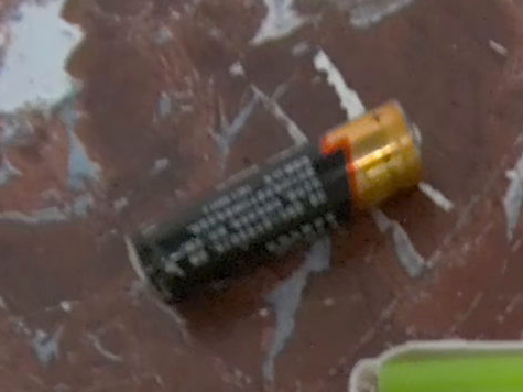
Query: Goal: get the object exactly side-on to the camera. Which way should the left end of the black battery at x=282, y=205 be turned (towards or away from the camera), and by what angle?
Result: turn it towards the camera by 2 deg
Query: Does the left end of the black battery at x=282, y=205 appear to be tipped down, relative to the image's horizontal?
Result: yes
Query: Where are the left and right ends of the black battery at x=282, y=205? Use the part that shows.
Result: x=143, y=278 and x=418, y=135
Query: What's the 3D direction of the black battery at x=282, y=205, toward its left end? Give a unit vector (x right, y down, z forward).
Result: [-0.89, 0.46, 0.05]
